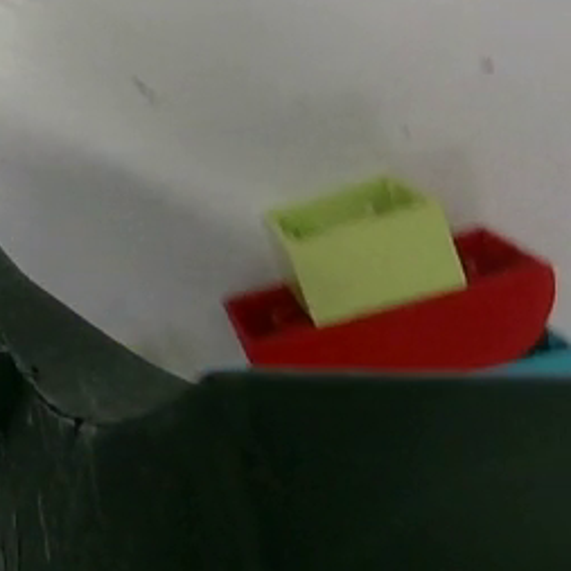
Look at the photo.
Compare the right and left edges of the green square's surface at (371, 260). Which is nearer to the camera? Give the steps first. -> Normal (right, down, forward): (0.20, 0.30, -0.93)
Result: Left
